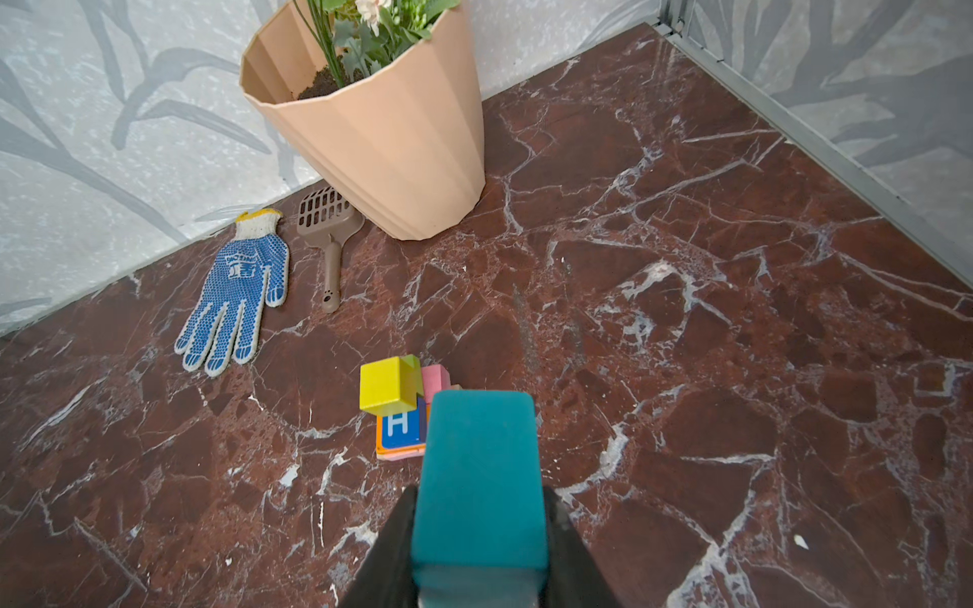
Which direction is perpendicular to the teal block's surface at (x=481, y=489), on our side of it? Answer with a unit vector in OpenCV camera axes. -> [0.04, -0.76, -0.65]
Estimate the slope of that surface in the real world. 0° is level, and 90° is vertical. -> 26 deg
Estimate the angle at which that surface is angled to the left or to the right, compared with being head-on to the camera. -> 2 deg to the right
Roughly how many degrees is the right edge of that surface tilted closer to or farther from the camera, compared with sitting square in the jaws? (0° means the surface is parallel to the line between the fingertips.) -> 0 deg
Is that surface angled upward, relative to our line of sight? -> Yes
